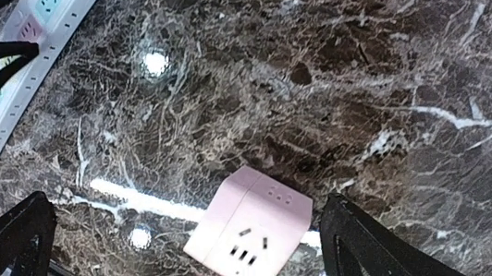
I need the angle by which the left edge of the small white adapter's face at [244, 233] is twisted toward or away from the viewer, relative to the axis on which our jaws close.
away by 22 degrees
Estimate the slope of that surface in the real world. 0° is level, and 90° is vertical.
2 degrees
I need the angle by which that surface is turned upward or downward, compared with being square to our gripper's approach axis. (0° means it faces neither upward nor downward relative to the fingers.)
up by 38 degrees
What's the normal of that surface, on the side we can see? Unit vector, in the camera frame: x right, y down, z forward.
[-0.20, 0.05, -0.98]
